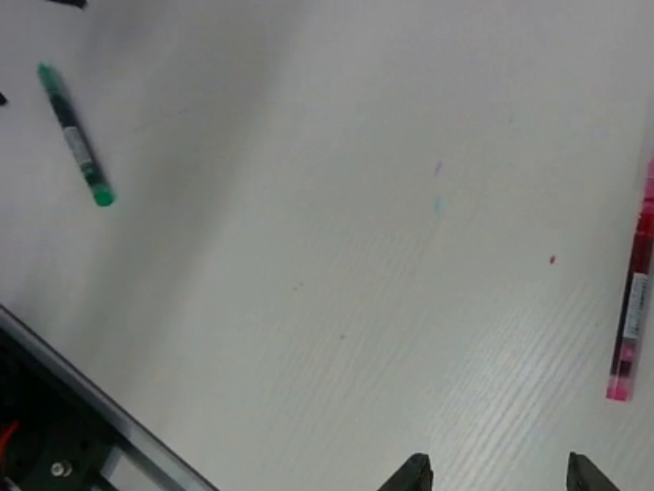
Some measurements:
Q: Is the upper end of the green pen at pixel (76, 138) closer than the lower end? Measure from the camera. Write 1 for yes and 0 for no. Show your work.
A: Ends: upper (41, 64); lower (106, 205)
Axis, lower to upper (right, down, forward): x=-0.39, y=-0.77, z=0.51
Result: 0
